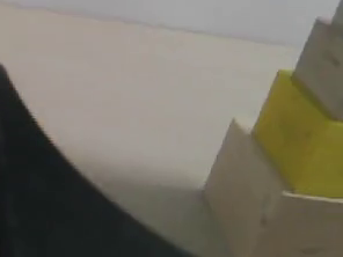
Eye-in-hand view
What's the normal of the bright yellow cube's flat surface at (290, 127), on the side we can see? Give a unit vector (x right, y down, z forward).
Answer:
(-0.91, -0.07, -0.41)
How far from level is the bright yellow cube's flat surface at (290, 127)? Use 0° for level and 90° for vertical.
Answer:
89 degrees
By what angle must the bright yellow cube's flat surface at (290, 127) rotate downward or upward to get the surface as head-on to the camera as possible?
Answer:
turn it 6 degrees down
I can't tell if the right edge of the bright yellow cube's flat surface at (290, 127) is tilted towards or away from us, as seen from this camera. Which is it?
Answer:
towards
